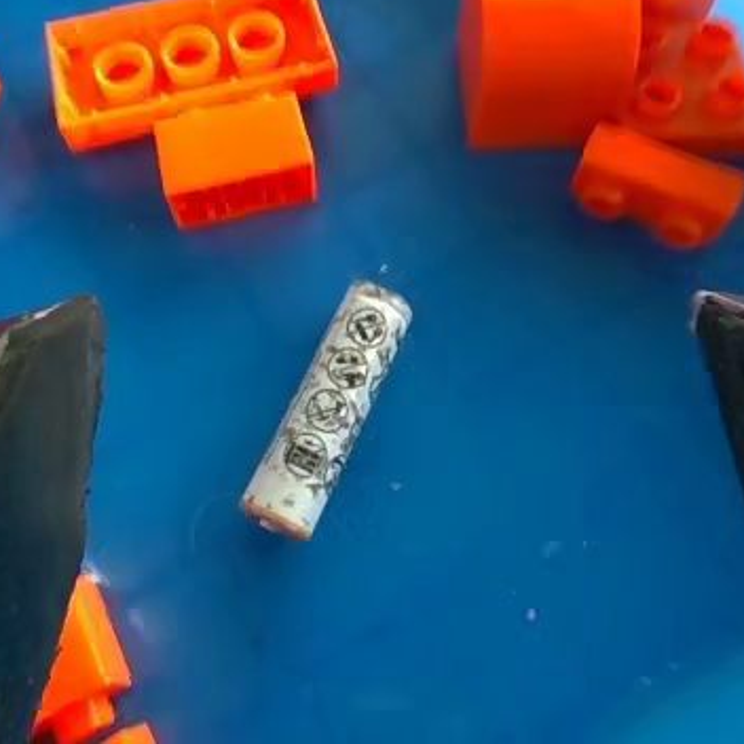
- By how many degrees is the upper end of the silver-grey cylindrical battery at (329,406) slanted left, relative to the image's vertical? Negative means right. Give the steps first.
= Ends: upper (383,287); lower (272,530)
Result: -24
